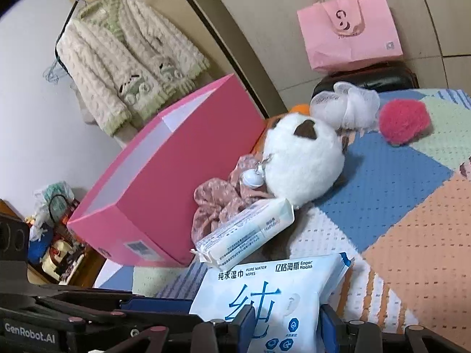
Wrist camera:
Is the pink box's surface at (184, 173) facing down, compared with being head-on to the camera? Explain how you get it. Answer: Normal (right, down, forward): (0.77, -0.17, -0.62)
Result: No.
